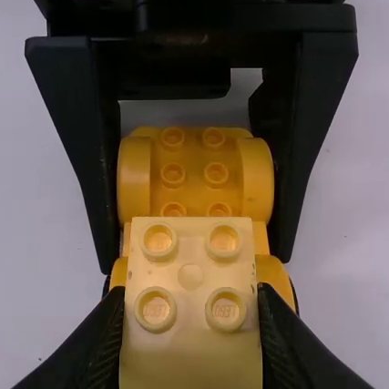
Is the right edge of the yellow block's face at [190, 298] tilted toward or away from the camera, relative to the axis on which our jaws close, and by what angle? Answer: 0°
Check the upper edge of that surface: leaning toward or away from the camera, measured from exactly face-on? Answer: away
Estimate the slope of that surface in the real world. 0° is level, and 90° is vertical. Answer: 1°
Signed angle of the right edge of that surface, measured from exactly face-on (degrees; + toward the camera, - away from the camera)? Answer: 0
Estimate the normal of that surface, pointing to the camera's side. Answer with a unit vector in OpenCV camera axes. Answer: [0.01, -0.42, -0.91]
